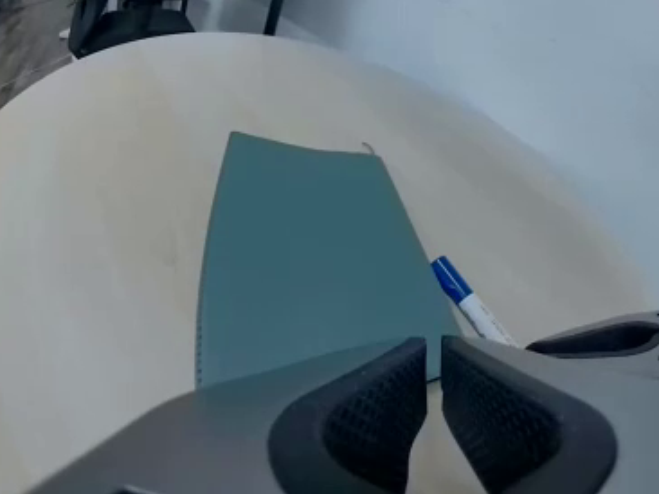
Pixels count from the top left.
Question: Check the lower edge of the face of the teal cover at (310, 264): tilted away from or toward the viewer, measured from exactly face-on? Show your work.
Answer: Normal (right, down, forward): (0.19, -0.61, -0.77)
Result: Toward.

